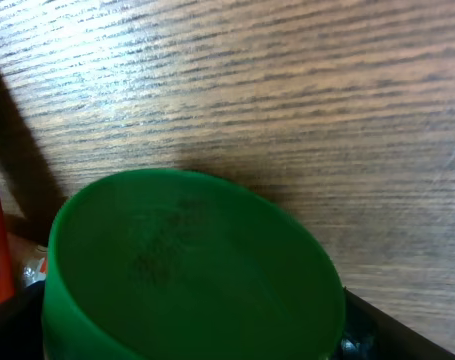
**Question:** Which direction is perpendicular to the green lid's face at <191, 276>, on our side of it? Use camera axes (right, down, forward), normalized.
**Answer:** [0.29, -0.74, -0.60]

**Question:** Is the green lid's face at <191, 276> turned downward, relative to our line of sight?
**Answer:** no

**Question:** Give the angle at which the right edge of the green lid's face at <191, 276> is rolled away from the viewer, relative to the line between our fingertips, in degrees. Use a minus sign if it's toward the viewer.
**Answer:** 12

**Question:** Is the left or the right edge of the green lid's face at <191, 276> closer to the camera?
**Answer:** left

